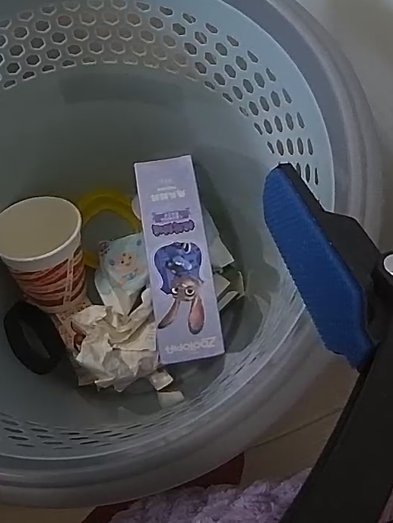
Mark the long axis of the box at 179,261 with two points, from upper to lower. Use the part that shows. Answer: 165,159 and 191,361
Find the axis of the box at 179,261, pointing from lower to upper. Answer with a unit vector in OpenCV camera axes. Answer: (-0.15, -0.99, 0.06)
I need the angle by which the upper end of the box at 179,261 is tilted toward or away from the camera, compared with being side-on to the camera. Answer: away from the camera by 4 degrees
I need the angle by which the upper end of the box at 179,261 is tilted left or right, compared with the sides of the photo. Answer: left by 7 degrees
